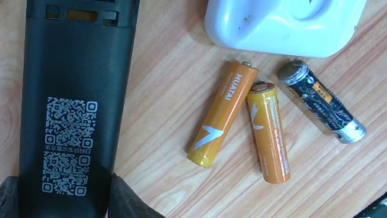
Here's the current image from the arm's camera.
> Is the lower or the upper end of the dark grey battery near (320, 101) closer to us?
The upper end.
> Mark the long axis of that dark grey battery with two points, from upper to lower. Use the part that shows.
(286, 64) and (357, 141)
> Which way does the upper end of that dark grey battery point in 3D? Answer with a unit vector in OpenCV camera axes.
x=-0.65, y=-0.63, z=-0.42
